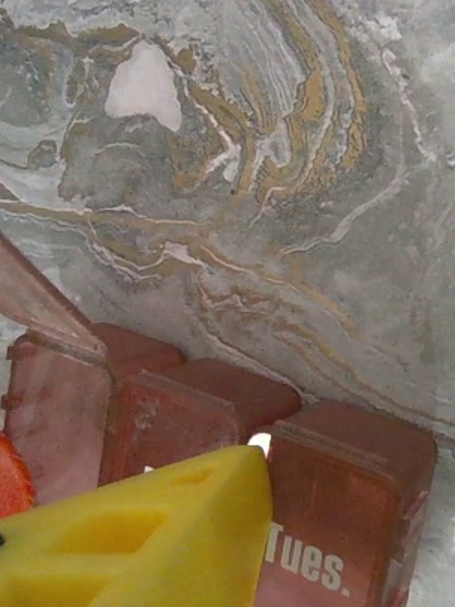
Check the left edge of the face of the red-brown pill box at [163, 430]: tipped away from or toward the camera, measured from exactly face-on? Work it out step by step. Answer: Normal (right, down, forward): x=-0.56, y=0.13, z=-0.82
Result: away
